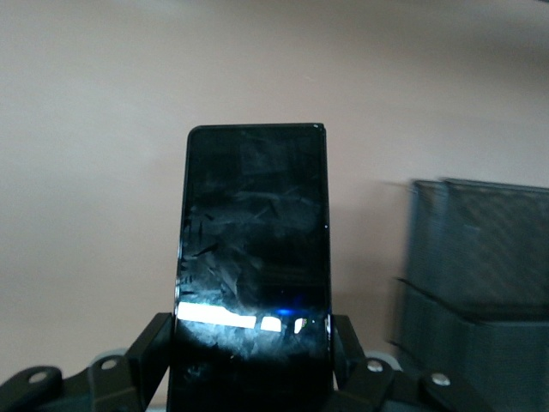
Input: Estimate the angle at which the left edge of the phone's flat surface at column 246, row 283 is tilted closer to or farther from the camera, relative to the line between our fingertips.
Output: farther by 5 degrees
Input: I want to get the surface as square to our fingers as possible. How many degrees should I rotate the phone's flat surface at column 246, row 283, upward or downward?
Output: turn it down by 19 degrees
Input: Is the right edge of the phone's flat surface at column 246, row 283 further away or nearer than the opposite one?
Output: nearer
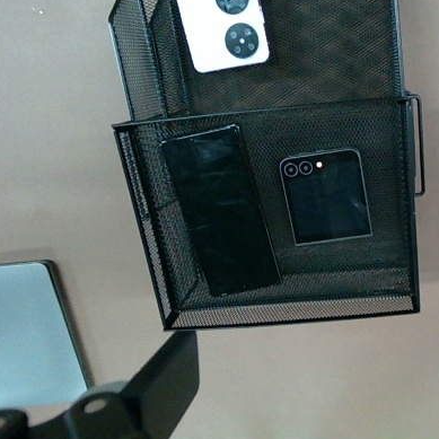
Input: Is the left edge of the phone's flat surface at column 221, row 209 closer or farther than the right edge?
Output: farther
